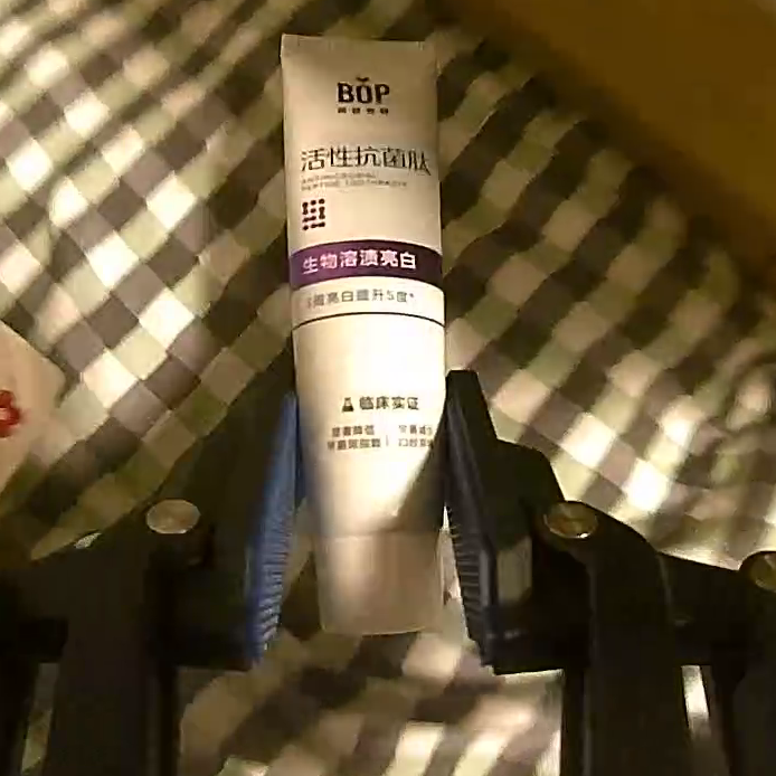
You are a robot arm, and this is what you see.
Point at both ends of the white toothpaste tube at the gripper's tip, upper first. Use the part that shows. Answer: (357, 32) and (381, 636)
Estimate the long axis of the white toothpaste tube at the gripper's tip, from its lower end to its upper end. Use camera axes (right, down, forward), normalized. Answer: (-0.04, -1.00, -0.02)
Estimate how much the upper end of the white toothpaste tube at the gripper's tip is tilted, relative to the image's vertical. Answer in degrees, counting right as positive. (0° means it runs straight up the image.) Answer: -2
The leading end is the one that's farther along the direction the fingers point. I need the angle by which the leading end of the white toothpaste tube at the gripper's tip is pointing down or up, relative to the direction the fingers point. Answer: 62° up
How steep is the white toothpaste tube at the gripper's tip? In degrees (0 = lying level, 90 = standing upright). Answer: 9°
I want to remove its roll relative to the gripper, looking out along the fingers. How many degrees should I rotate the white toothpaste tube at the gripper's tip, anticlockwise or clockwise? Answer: Turn it 3° clockwise
